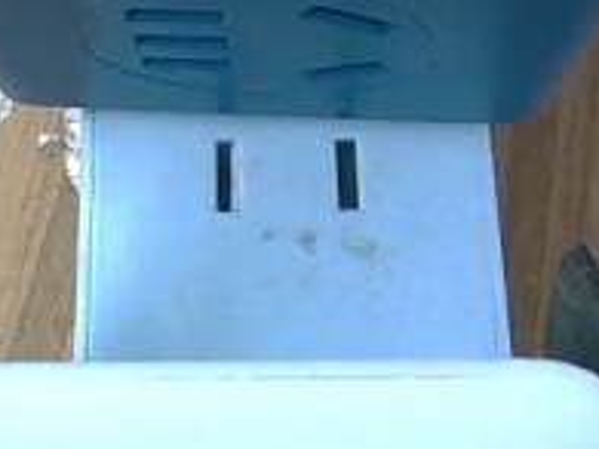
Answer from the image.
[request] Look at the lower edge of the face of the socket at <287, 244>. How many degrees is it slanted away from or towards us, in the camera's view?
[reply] towards by 8°
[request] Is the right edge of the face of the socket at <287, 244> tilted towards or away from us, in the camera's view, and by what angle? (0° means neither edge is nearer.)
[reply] away by 1°
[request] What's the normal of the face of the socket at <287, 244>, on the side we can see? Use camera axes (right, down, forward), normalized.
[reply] (0.02, -0.15, -0.99)
